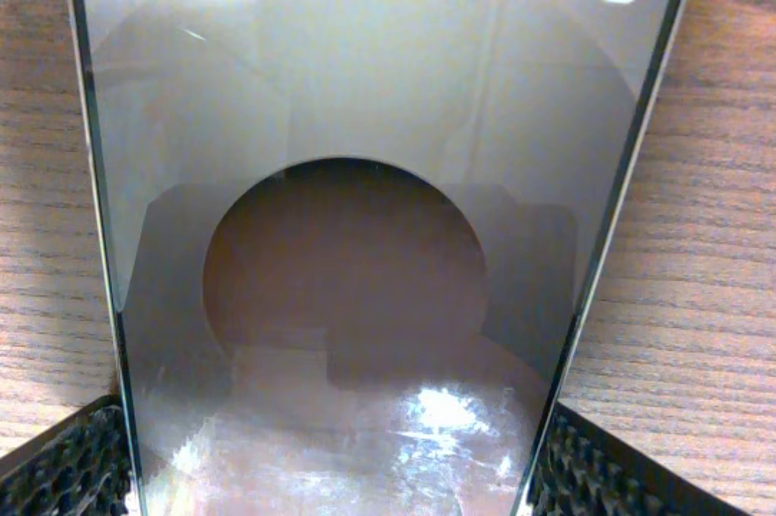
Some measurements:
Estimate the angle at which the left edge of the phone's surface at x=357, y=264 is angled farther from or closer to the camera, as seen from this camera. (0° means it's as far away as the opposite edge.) 1 degree closer
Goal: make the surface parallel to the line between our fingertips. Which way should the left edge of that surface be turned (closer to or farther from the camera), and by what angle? 0 degrees
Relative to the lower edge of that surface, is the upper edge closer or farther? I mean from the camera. closer
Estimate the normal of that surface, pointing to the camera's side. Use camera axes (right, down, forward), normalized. (0.08, 0.34, -0.94)
